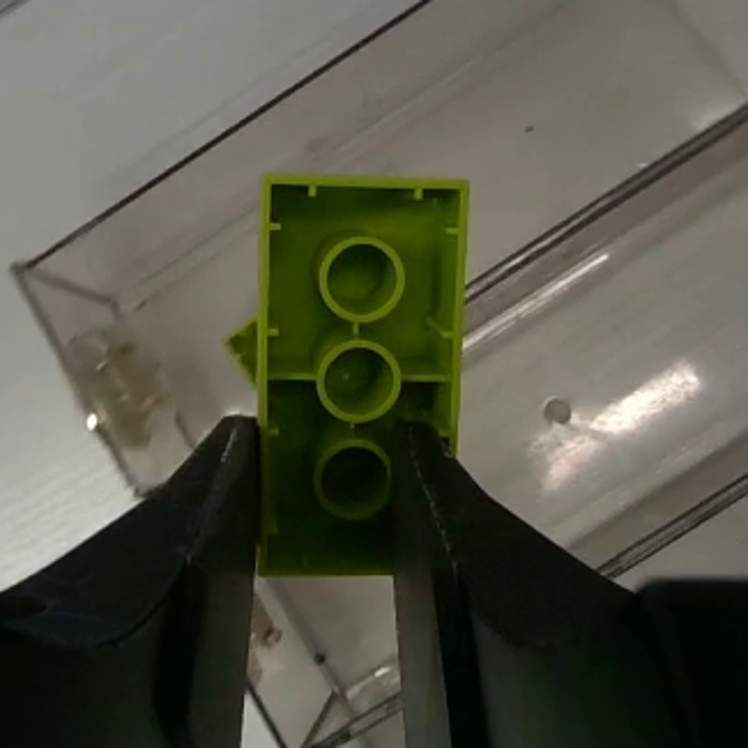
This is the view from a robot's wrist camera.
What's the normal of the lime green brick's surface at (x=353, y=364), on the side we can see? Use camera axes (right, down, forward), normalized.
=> x=0.17, y=0.10, z=-0.98
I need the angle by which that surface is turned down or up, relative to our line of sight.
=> down by 5 degrees
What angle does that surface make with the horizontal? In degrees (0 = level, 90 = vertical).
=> 19 degrees
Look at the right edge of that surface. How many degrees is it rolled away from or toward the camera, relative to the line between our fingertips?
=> away from the camera by 8 degrees
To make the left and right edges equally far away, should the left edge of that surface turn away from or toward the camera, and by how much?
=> turn it away from the camera by 8 degrees
